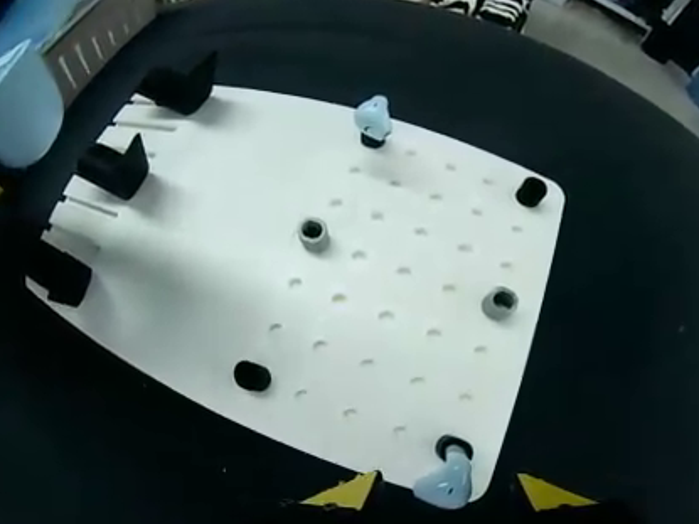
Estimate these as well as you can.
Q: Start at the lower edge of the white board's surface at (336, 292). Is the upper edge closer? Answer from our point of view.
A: nope
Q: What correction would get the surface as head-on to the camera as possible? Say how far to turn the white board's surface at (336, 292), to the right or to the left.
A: turn it 6° to the right
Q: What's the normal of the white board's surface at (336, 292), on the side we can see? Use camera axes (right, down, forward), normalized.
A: x=-0.06, y=-0.39, z=-0.92
